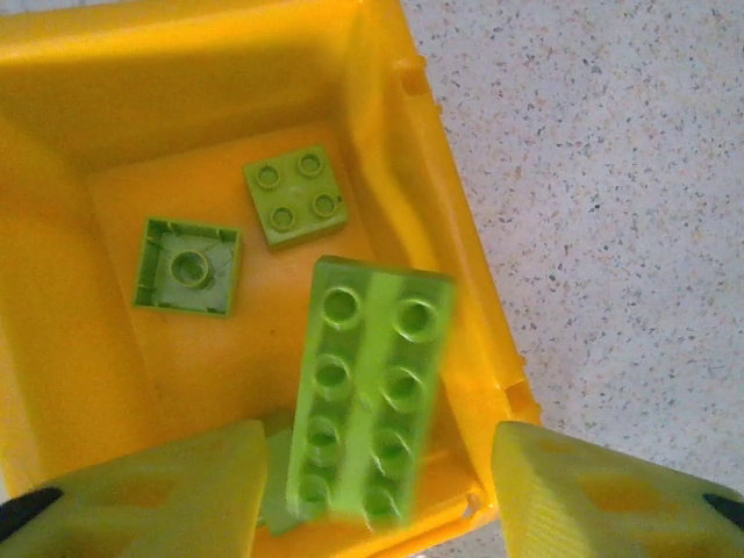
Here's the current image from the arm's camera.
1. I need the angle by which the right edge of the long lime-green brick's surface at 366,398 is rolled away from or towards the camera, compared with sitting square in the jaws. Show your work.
Normal (right, down, forward): x=0.00, y=0.16, z=-0.99
Line between the fingertips: x=1.00, y=0.00, z=-0.02
Result: away by 1 degree
